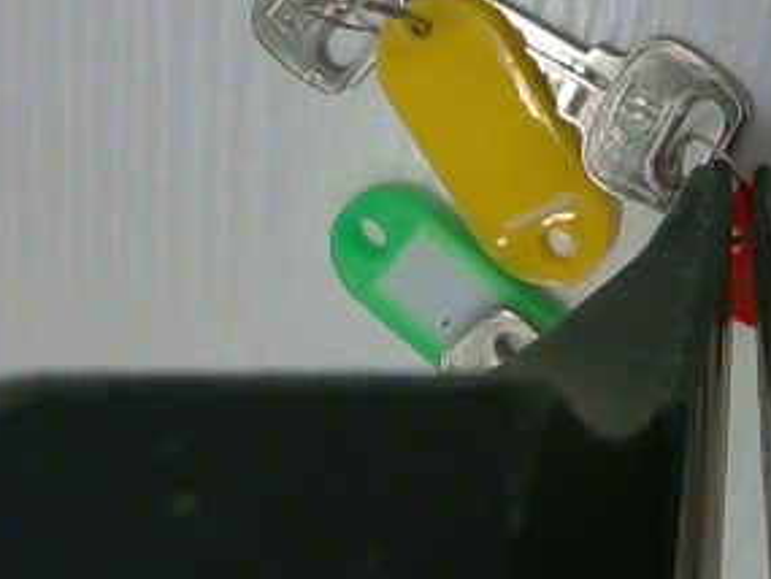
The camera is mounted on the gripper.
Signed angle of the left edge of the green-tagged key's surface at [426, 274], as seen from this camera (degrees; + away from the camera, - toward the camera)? 30
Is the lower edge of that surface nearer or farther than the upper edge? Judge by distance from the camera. Farther.
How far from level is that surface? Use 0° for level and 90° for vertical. 3 deg.
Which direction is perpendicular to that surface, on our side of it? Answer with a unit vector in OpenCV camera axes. [-0.48, 0.44, -0.76]
